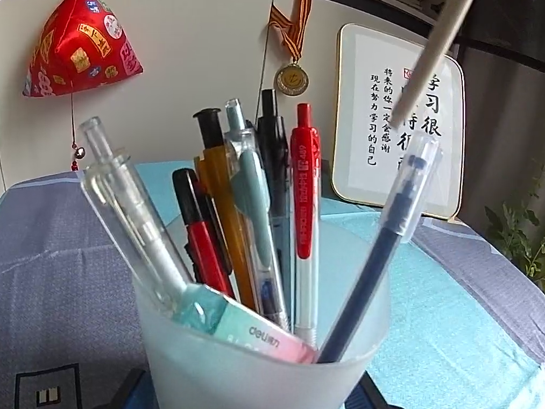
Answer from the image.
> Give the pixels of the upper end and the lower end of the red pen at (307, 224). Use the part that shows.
(303, 103) and (306, 345)
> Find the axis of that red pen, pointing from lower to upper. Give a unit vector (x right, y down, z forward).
[-0.02, -1.00, 0.05]
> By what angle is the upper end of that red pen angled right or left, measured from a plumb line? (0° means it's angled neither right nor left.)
Left by 16°.
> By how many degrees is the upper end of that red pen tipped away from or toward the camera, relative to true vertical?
Away by 26°.
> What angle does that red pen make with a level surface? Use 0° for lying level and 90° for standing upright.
60°.
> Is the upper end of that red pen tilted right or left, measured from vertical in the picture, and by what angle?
Left by 1°.
